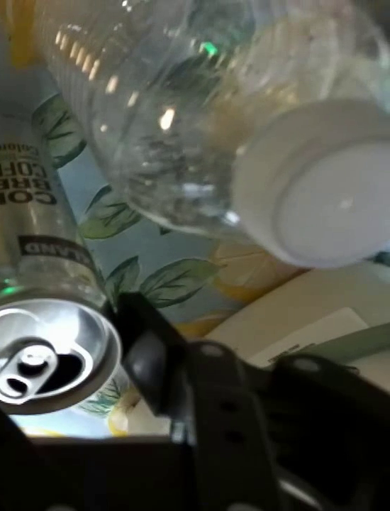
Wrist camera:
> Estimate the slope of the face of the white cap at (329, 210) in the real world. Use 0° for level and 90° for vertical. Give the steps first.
Normal (right, down, forward): (0.28, 0.53, -0.80)
Up: (0.34, 0.55, -0.76)
Result: 4°.
